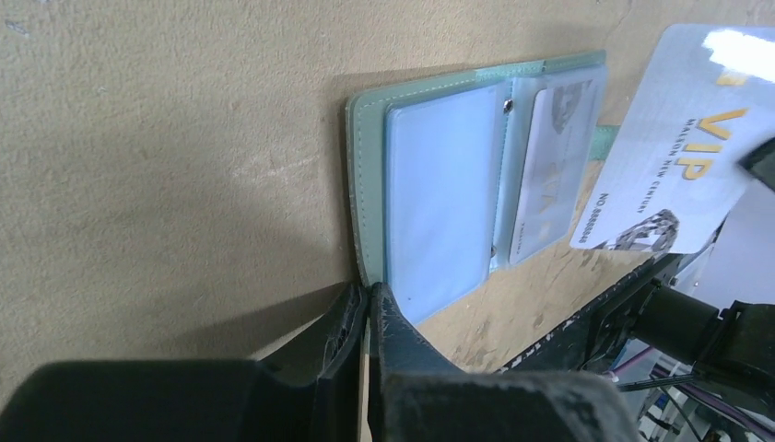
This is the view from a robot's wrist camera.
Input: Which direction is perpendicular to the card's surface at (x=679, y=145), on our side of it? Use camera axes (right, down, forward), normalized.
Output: x=0.08, y=0.62, z=-0.78
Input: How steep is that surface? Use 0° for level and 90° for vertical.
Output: 35°.
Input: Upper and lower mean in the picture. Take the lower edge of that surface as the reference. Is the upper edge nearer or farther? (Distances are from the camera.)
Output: Nearer.
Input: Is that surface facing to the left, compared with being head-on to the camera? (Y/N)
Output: N
